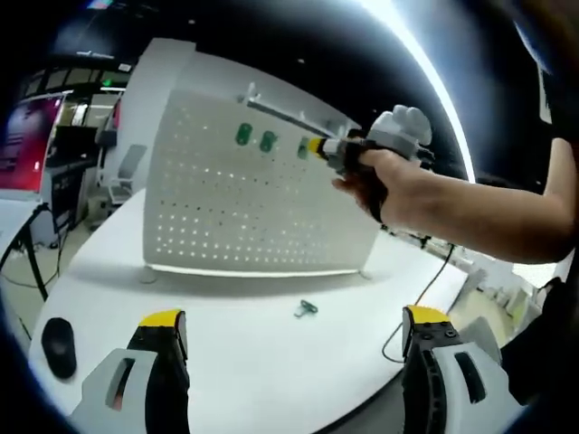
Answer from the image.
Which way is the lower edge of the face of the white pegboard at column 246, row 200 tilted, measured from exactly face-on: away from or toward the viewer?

away from the viewer

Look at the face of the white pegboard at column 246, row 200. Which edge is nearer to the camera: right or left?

the left edge

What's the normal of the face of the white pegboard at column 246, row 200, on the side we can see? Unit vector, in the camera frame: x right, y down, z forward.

x=0.46, y=0.32, z=-0.83

